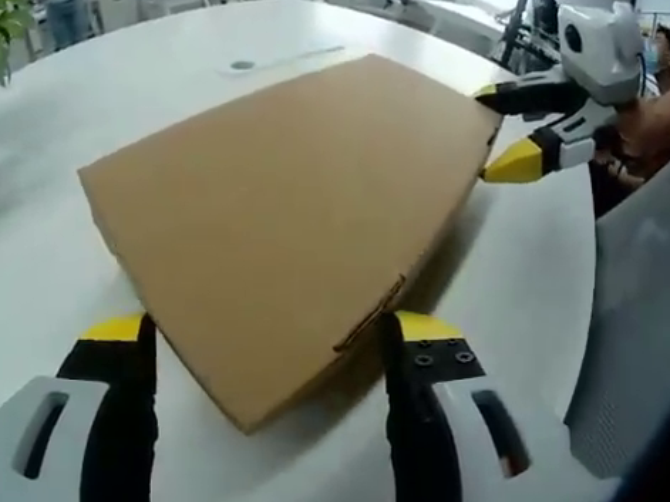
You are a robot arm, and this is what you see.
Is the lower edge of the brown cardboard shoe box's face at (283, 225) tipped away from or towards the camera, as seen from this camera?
Towards the camera.

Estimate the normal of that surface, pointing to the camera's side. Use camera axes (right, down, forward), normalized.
x=0.19, y=-0.55, z=-0.81

